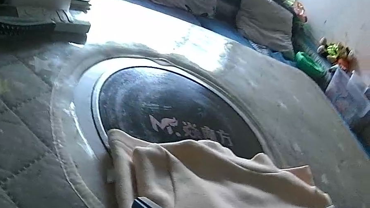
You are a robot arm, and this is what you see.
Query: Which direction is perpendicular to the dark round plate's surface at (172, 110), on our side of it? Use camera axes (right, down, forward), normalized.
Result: [0.48, -0.73, -0.49]
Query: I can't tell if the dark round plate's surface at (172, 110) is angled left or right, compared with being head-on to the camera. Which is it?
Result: right
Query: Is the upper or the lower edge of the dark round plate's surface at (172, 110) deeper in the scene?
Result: upper
